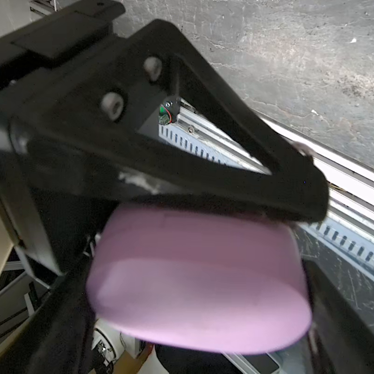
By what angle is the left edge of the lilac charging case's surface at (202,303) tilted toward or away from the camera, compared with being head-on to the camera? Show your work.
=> Normal (right, down, forward): x=-0.09, y=0.63, z=-0.77
Result: away by 5 deg
